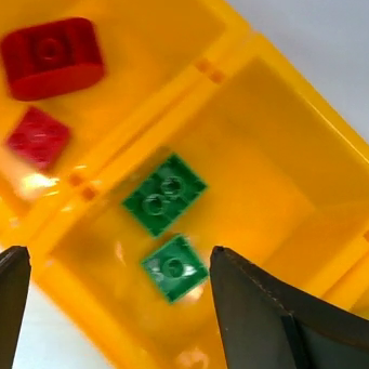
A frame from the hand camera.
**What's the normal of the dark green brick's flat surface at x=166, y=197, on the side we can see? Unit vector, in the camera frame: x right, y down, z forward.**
x=0.18, y=-0.10, z=-0.98

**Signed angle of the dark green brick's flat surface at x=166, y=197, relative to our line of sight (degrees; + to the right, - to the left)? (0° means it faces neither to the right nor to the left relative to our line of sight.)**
8

